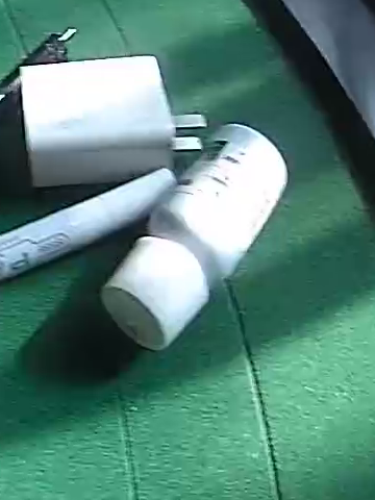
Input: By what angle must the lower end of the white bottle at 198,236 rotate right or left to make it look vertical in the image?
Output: turn it 36° right
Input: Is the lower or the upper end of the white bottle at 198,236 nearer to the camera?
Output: lower
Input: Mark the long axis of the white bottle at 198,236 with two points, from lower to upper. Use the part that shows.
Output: 124,331 and 264,136
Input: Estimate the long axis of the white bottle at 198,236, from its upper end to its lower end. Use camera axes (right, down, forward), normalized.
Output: x=-0.57, y=0.71, z=-0.42
